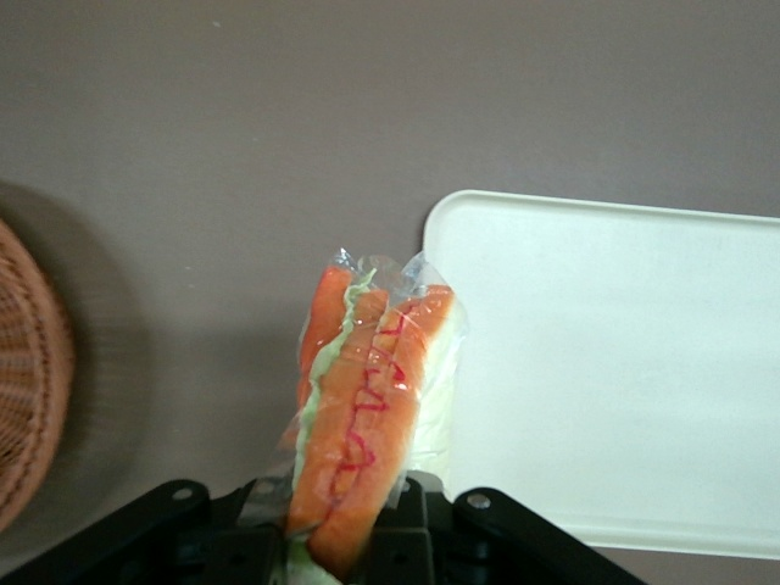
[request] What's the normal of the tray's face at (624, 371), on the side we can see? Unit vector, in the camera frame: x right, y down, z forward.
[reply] [0.01, 0.04, -1.00]
